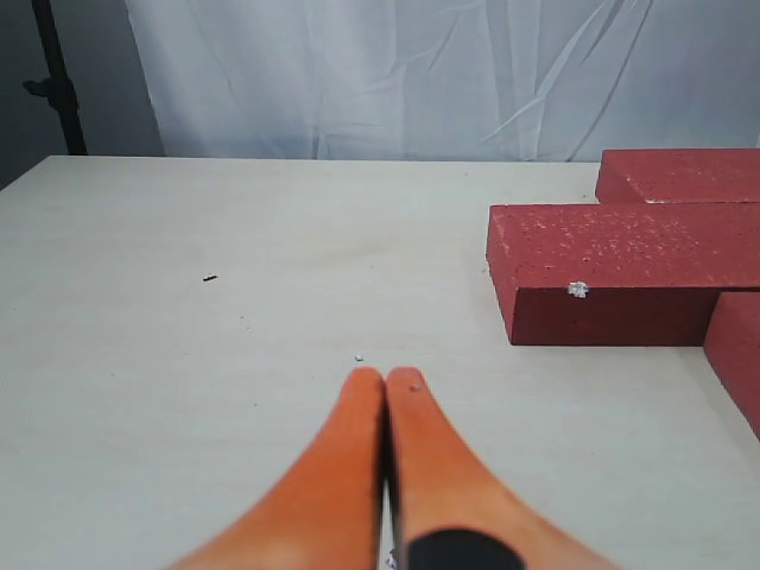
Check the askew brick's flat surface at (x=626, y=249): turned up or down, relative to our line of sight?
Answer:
up
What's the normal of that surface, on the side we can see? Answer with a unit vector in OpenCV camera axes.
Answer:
[-0.01, -0.82, -0.57]
